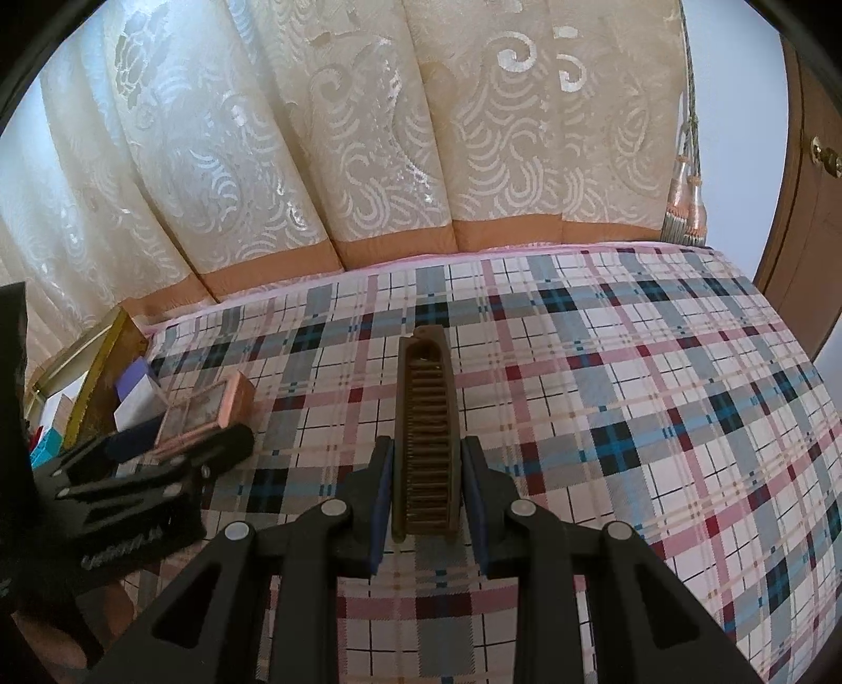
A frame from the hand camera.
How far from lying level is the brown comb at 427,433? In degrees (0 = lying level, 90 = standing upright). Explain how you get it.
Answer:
Ends: upper 422,325; lower 432,541
Axis, lower to upper (right, down, forward): [-0.03, -0.75, 0.66]
Up: [-0.15, -0.70, -0.70]
Result: 4°.
